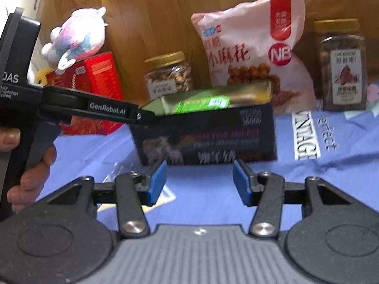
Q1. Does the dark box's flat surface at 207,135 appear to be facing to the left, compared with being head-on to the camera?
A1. Yes

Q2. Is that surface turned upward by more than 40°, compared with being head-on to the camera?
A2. No

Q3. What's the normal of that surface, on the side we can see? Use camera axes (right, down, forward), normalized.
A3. (-0.33, 0.49, -0.81)

